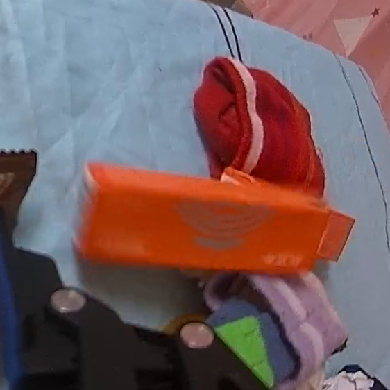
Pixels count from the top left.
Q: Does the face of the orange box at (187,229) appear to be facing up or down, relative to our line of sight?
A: down
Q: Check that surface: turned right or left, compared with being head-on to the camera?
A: right
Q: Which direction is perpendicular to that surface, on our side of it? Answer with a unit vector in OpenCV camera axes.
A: (0.46, 0.28, -0.85)
